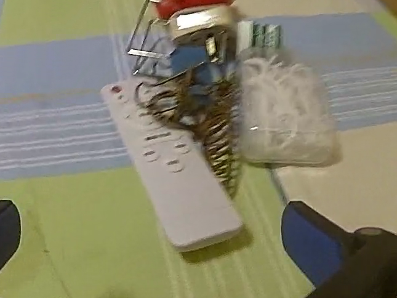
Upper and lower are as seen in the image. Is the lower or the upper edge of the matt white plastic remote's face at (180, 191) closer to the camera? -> lower
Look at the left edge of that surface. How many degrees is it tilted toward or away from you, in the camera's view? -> 2° toward
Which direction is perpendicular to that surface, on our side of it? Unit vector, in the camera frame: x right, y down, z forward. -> x=0.04, y=-0.72, z=-0.69
